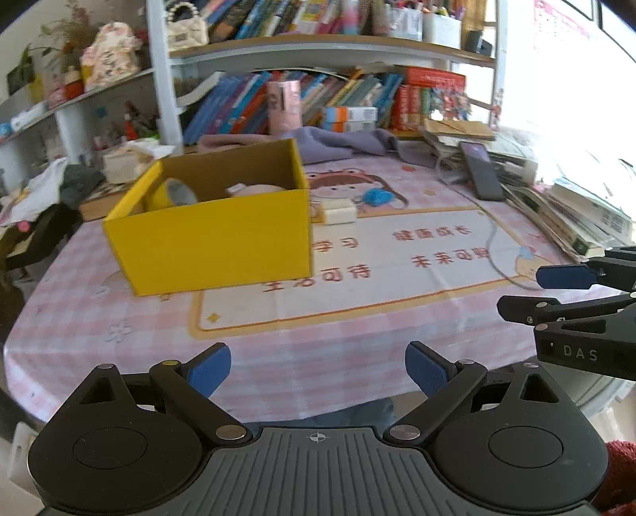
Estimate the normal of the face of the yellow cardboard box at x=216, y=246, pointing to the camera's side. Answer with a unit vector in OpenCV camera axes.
[0.15, 0.61, -0.78]
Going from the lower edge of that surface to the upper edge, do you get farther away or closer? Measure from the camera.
closer
